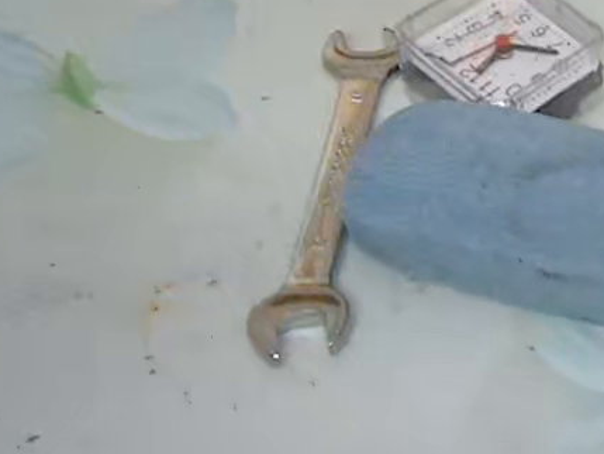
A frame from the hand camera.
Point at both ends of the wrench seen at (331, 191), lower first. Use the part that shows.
(288, 365) and (373, 24)
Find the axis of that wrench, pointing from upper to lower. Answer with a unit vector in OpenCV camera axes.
x=-0.17, y=0.71, z=-0.69
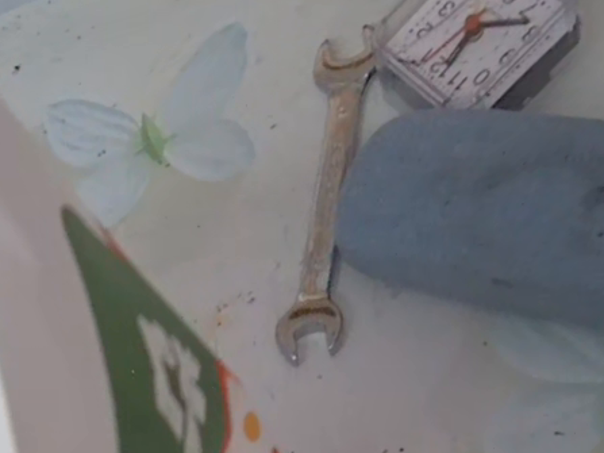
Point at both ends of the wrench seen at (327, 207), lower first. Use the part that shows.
(304, 364) and (354, 28)
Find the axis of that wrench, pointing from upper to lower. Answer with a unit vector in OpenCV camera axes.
x=-0.10, y=0.79, z=-0.61
